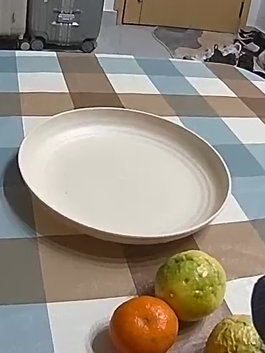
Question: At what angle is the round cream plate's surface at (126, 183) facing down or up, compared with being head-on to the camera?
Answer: 50 degrees up

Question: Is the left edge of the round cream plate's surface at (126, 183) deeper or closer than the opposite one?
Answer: Closer

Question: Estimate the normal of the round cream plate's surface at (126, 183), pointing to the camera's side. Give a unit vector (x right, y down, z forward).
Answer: [0.18, -0.77, -0.62]

